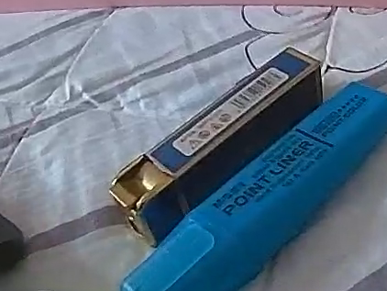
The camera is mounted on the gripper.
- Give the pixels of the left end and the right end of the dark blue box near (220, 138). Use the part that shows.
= (123, 218) and (318, 59)
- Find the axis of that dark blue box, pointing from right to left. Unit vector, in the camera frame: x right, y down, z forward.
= x=-0.74, y=0.59, z=-0.32
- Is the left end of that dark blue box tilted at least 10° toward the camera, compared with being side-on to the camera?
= yes
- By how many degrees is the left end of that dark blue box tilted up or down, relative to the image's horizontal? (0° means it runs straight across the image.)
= down by 39°
